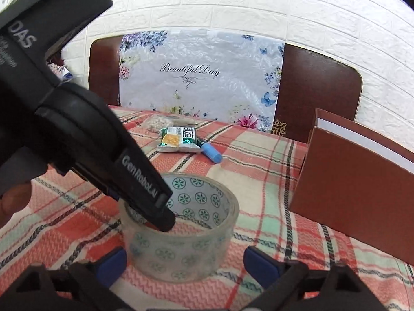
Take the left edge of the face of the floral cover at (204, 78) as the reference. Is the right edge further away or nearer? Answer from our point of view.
Nearer
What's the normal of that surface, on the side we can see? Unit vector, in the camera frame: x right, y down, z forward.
(-0.33, 0.29, -0.90)
